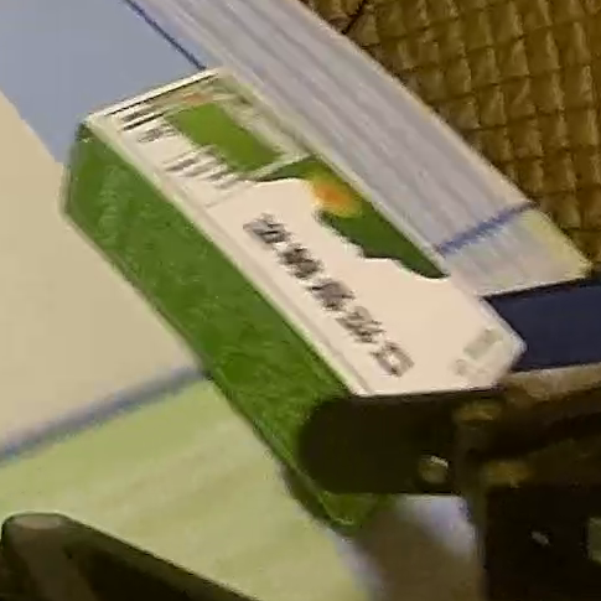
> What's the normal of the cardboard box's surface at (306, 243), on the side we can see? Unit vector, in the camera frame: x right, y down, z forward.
x=0.30, y=-0.68, z=-0.66
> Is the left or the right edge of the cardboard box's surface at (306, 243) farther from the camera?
Right
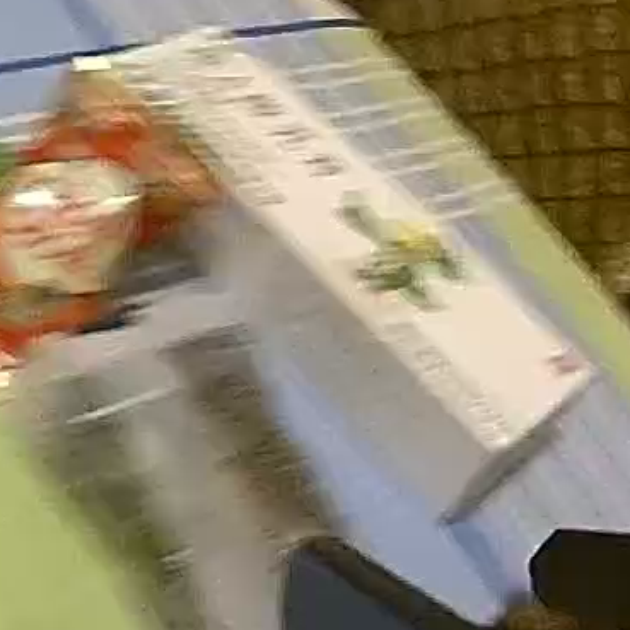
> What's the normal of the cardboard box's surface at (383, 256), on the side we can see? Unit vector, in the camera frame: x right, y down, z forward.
x=0.37, y=-0.64, z=-0.67
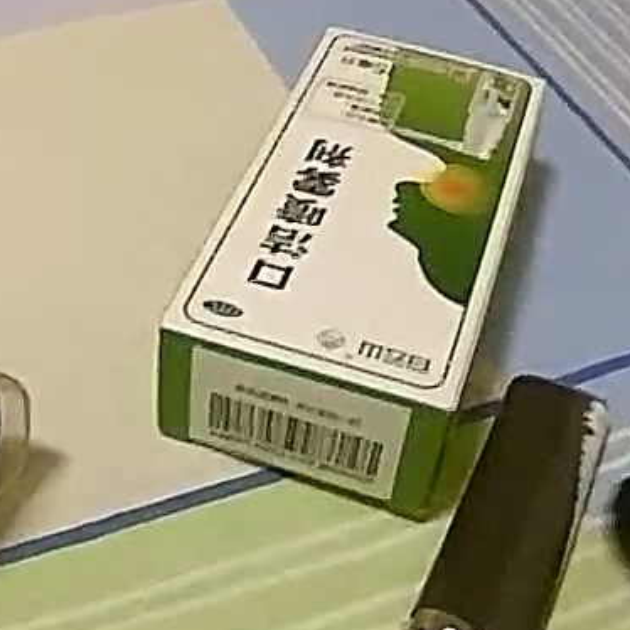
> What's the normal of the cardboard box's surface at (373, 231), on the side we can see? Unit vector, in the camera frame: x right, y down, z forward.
x=0.11, y=-0.72, z=-0.69
